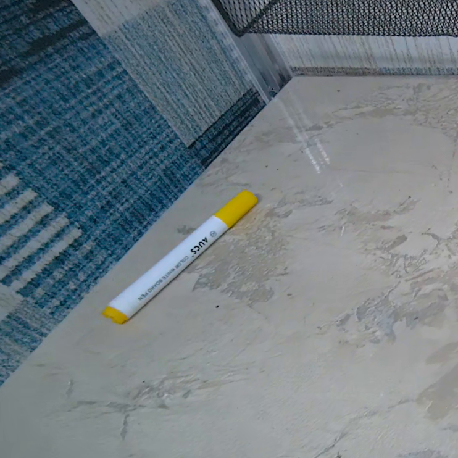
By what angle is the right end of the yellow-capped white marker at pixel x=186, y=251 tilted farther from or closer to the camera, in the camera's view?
farther from the camera by 15°
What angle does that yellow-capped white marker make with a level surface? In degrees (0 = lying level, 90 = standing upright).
1°
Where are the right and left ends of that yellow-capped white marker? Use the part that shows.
x=252, y=193 and x=110, y=319
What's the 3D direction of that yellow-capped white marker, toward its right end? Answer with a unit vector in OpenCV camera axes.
[0.64, -0.70, 0.32]
